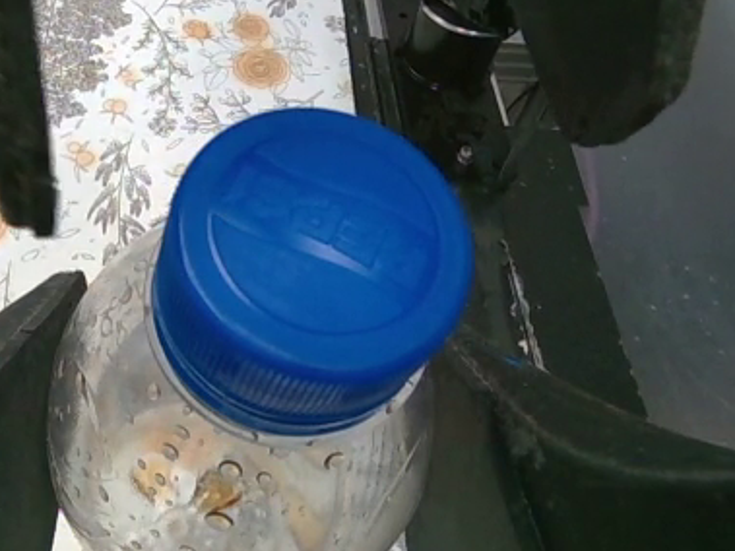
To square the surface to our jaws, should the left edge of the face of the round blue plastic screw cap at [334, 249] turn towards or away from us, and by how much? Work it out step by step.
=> Normal (right, down, forward): [0.27, -0.42, -0.86]
Line between the fingertips: [0.99, 0.00, 0.16]
Result: Turn it 8° away from us.
